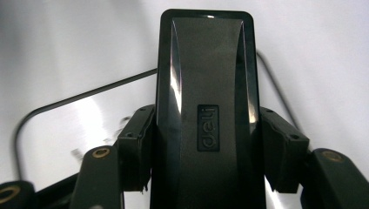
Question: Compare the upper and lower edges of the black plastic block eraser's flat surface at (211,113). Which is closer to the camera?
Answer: the lower edge

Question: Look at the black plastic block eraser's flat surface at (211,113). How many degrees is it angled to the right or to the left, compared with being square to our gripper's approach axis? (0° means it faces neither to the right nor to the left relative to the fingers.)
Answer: to the left by 2 degrees

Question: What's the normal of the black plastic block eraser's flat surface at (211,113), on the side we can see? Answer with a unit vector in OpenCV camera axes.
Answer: x=-0.02, y=-0.19, z=-0.98

